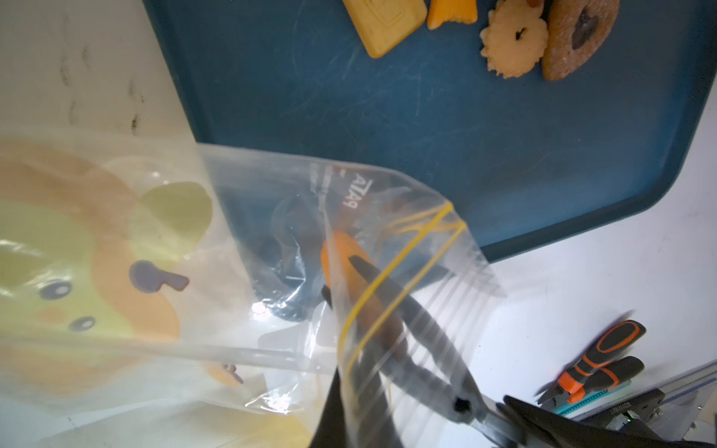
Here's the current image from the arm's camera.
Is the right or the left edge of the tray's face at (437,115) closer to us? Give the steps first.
Normal (right, down, forward): (0.25, 0.37, -0.90)
Result: the left edge

